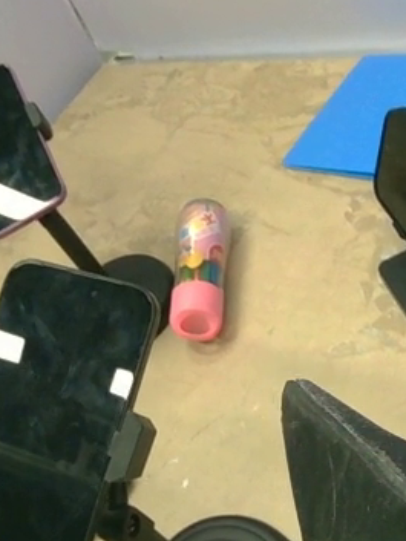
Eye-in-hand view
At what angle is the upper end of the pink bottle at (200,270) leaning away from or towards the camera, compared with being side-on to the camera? Away from the camera by 37°
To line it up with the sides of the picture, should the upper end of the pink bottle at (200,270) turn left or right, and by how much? Turn it left by 5°
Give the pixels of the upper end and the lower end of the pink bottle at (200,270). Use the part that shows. (207,199) and (193,340)
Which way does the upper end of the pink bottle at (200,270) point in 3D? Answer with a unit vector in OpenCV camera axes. (0.07, -0.80, 0.60)
